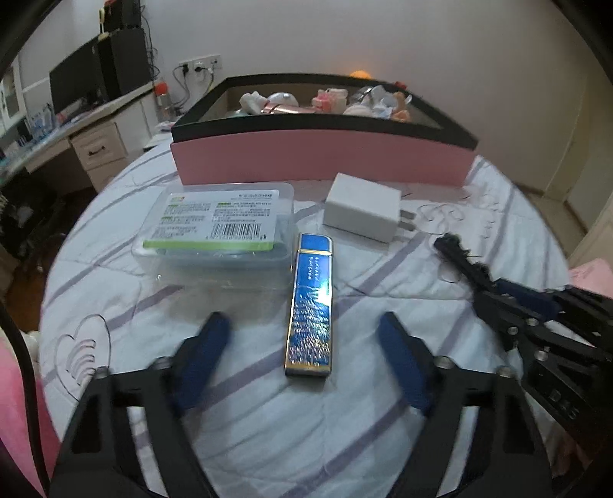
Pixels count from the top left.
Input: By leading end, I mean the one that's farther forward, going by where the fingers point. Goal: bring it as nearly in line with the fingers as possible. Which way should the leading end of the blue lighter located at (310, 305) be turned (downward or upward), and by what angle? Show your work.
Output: Ends: upper (314, 233); lower (306, 376)
Axis, lower to upper (right, down, forward): [0.05, -0.77, 0.63]
Fingers: [-0.03, -0.25, 0.97]
Result: turn it 36° down
